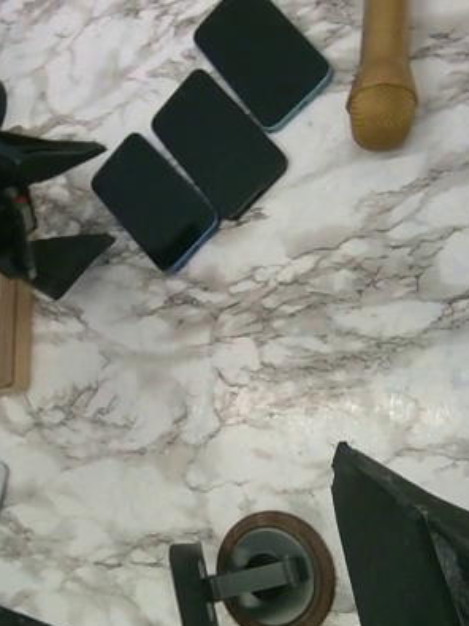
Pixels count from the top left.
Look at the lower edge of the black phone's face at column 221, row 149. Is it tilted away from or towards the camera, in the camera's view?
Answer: towards
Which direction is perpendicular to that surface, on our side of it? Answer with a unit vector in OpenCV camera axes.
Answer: x=-0.47, y=-0.23, z=-0.85
